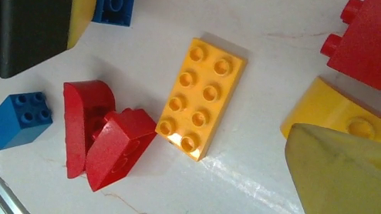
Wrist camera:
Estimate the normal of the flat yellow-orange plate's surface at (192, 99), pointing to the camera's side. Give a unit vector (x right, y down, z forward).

(-0.45, 0.12, -0.88)

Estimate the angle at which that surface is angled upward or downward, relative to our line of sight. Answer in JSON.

{"direction": "down", "degrees": 7}

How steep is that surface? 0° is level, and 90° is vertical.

1 degree

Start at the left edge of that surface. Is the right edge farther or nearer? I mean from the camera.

nearer

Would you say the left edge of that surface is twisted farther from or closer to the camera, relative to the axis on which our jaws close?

farther

